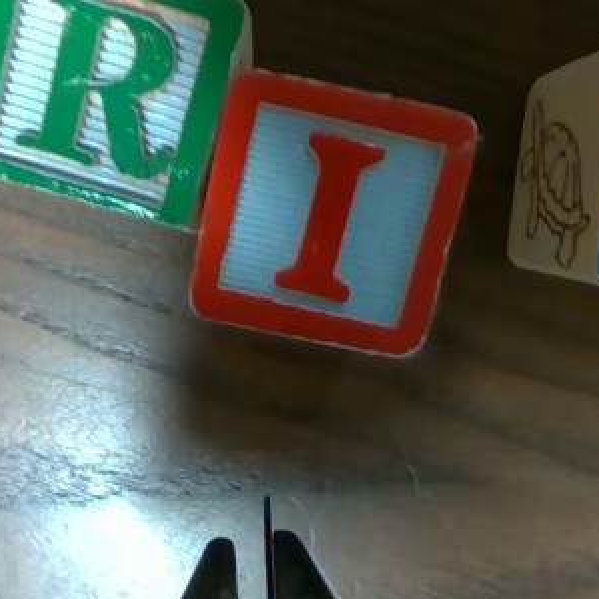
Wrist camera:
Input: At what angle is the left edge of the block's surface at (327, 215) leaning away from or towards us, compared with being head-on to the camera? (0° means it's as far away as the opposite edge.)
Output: Towards us by 5 degrees
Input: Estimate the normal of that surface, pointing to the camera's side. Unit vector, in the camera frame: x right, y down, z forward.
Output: (0.04, 0.13, -0.99)
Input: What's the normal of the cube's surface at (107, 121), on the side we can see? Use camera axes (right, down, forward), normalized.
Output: (0.04, 0.13, -0.99)
